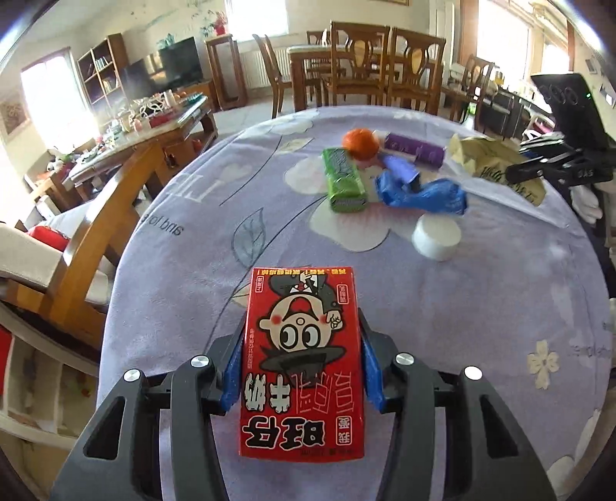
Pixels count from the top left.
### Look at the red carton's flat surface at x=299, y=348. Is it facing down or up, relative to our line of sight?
up

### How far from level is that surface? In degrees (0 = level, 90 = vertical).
3 degrees

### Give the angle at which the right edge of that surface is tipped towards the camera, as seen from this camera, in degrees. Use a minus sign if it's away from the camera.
3

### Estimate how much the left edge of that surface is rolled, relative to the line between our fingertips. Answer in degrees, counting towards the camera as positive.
-4

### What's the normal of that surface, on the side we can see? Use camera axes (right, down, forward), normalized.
[-0.03, -0.58, -0.81]

